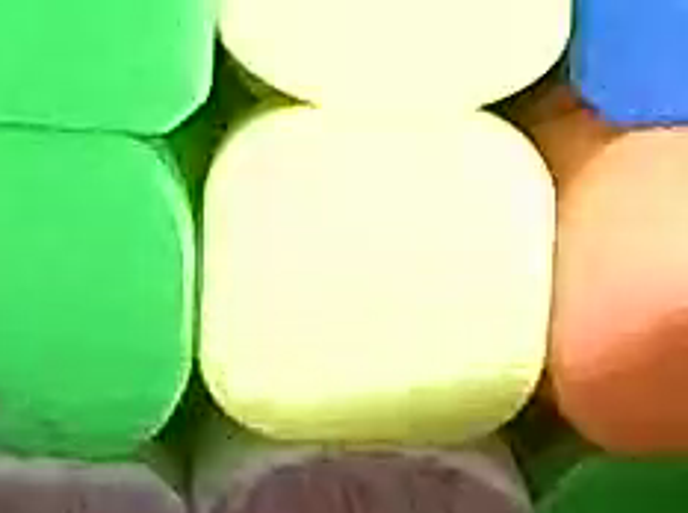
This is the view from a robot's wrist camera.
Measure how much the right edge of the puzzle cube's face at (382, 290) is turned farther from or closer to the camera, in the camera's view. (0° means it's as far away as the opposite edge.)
5° farther from the camera
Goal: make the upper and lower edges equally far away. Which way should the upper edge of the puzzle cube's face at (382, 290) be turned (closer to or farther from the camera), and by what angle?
turn it 17° farther from the camera
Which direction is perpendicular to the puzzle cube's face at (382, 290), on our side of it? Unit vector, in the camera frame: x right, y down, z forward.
(0.07, 0.27, -0.96)
